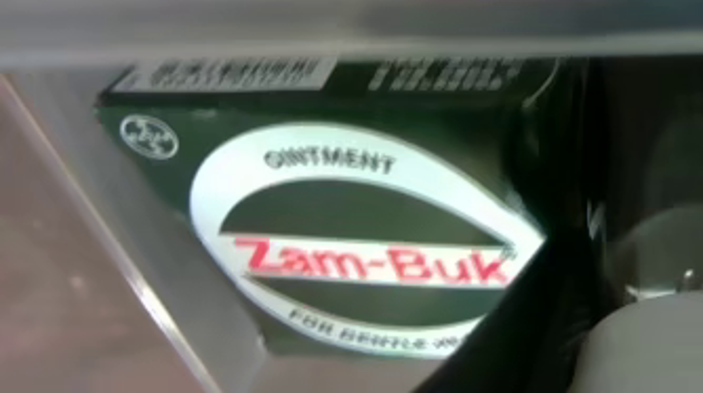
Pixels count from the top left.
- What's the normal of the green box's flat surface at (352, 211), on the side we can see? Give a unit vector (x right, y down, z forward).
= [-0.35, 0.70, -0.63]
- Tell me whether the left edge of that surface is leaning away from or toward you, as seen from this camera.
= Away
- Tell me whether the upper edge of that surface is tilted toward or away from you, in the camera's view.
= Toward
